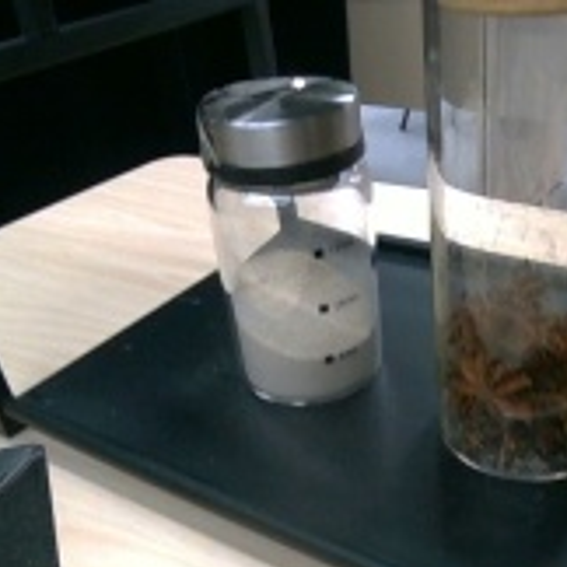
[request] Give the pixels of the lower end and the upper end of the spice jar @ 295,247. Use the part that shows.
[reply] 316,402 and 271,78
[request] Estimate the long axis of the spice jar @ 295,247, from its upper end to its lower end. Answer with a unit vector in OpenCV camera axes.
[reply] x=0.13, y=0.90, z=0.42
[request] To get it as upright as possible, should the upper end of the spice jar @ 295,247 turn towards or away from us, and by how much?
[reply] turn it towards us by 3°
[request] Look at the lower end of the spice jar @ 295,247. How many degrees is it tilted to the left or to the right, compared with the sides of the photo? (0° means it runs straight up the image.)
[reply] right by 8°
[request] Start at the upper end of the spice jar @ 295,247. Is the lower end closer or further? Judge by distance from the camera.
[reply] further
